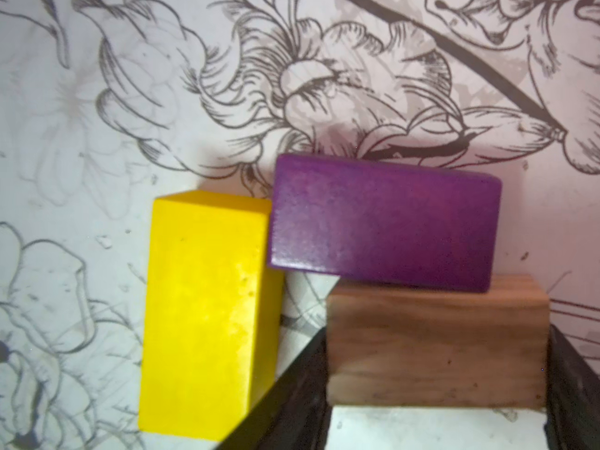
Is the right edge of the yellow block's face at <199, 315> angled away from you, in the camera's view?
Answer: No
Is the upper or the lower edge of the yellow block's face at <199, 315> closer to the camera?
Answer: Upper
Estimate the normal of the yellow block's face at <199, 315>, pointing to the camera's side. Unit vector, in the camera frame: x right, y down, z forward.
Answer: [-0.37, 0.24, -0.90]
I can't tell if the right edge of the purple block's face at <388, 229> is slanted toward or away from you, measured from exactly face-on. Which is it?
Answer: Toward
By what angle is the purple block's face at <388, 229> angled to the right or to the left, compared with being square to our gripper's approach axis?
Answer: Left by 1°
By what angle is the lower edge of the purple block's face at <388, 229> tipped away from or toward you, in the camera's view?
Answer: Away by 16°
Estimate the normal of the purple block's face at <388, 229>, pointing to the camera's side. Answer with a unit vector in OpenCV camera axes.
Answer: [-0.40, 0.25, -0.88]
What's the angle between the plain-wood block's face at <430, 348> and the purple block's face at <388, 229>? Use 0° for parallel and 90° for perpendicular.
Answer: 3°
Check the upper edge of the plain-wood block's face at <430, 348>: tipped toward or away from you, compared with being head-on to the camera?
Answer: Toward
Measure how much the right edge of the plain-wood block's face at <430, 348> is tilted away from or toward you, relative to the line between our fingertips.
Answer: 0°
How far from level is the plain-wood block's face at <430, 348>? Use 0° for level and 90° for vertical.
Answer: 1°
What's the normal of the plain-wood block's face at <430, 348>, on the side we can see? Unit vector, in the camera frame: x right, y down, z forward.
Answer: [-0.40, 0.21, -0.89]
